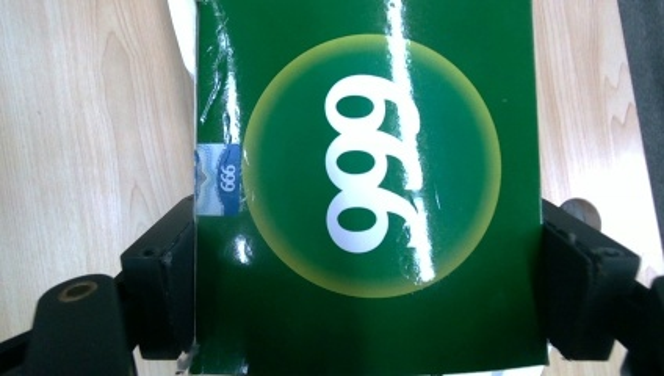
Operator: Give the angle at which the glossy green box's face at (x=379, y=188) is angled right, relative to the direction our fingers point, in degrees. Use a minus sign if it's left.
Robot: 1
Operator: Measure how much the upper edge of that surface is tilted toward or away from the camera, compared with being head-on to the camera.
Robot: away by 1°
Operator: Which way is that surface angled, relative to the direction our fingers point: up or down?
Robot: up
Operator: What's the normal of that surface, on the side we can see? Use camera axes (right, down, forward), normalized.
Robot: x=0.02, y=-0.02, z=-1.00
